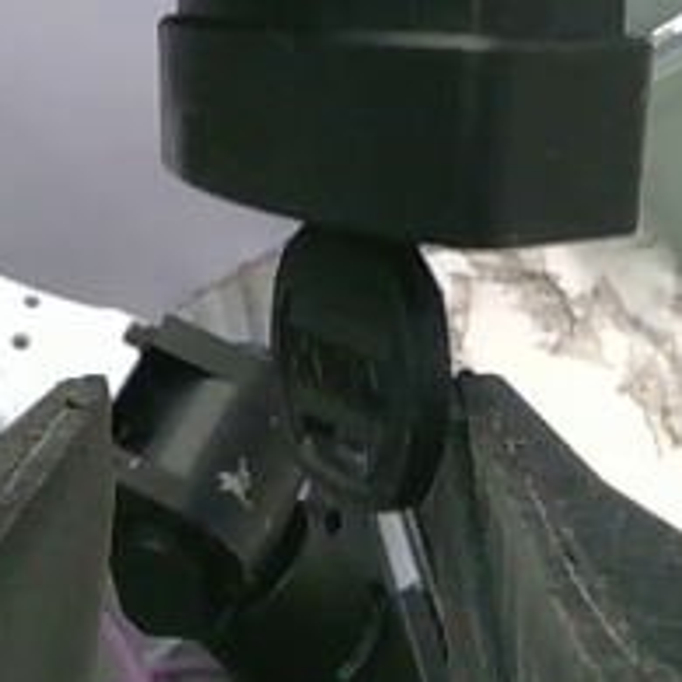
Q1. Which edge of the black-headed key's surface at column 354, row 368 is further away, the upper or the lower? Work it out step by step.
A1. Normal (right, down, forward): x=-0.78, y=0.28, z=-0.56
Result: lower

